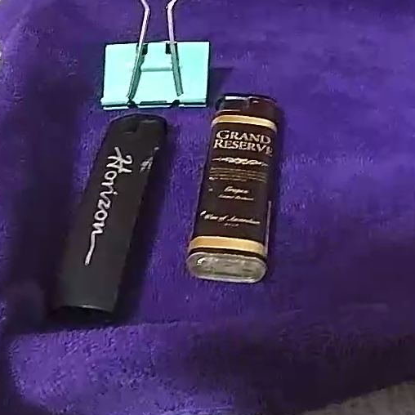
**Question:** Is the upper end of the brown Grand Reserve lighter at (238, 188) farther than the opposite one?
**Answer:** yes

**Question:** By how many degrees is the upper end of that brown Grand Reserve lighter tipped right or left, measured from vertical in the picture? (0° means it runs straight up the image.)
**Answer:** 8° right

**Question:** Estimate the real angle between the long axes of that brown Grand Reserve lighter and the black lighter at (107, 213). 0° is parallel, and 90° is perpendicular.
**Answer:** 1°

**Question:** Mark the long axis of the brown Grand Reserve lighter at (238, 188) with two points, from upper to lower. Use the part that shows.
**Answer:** (252, 94) and (224, 282)

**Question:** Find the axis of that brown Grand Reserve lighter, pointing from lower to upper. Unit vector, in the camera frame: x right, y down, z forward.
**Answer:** (0.13, -0.76, 0.64)

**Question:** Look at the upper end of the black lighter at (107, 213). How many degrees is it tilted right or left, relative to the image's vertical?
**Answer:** 17° right

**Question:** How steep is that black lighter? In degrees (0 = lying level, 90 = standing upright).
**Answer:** 0°

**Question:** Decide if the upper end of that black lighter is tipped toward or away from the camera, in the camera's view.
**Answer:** away from the camera

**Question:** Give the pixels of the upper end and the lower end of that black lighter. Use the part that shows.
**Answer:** (141, 110) and (80, 317)

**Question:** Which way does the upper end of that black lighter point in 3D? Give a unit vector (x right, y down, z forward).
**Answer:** (0.12, -0.77, 0.63)

